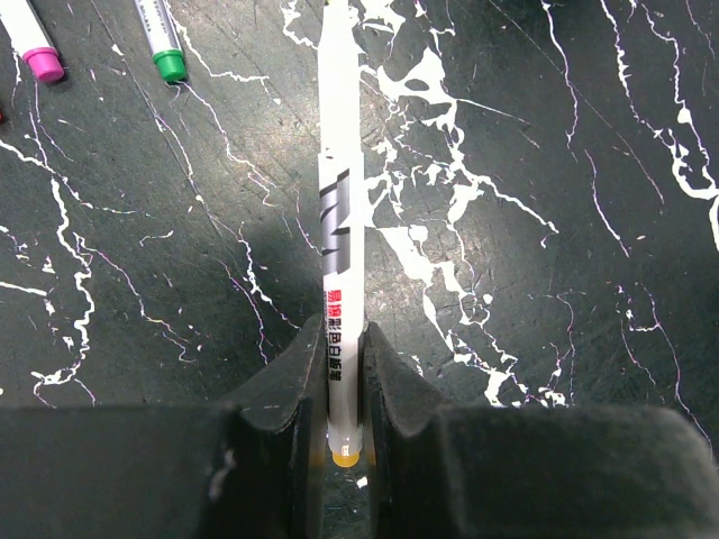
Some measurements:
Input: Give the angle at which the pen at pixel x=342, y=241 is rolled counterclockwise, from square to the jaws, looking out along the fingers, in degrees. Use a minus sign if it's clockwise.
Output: 1
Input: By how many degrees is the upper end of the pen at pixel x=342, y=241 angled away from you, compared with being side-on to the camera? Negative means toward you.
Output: -29
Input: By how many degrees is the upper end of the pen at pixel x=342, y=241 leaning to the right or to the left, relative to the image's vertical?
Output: left by 1 deg
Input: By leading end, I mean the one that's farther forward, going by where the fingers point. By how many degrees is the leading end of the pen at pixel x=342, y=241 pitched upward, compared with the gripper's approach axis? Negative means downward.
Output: 66
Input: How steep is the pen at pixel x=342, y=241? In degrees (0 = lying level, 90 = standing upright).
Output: 18 deg
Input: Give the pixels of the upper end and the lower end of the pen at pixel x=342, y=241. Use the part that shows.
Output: x=337, y=0 and x=346, y=466
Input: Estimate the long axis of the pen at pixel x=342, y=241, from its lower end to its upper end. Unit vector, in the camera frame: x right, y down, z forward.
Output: x=0.00, y=-0.90, z=-0.43
